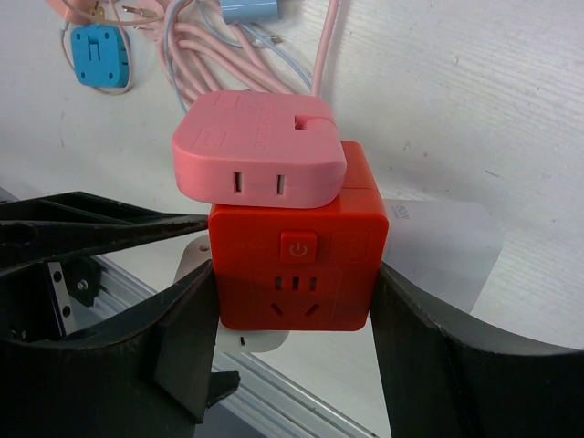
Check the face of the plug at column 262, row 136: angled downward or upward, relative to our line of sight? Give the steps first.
Normal (right, down, forward): [0.07, -0.77, -0.64]
Result: upward

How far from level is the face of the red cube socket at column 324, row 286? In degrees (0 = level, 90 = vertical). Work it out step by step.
Normal (right, down, forward): [0.01, 0.55, -0.83]
Up: [-0.42, 0.25, -0.87]
Result: 30°

